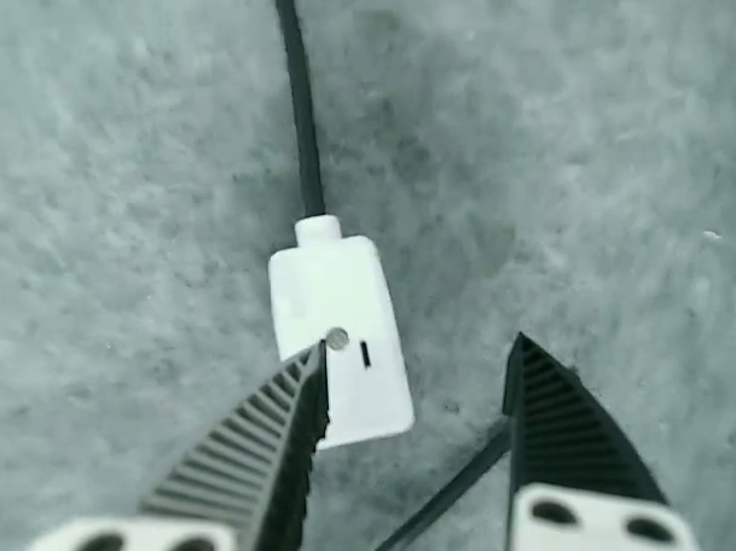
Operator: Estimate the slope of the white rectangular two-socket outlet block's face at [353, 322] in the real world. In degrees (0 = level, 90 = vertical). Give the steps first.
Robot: Normal (right, down, forward): (-0.03, -0.02, -1.00)
Up: (0.03, 0.06, -1.00)
Result: 6 deg
